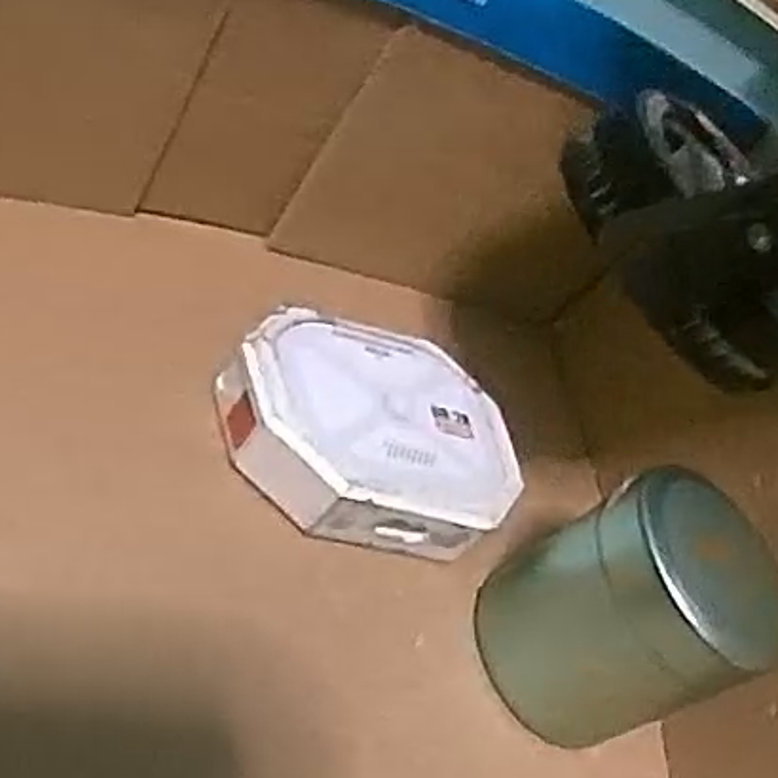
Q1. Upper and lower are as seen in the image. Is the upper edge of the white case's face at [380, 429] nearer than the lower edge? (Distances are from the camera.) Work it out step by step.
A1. Normal (right, down, forward): x=0.51, y=-0.55, z=-0.66
Result: no

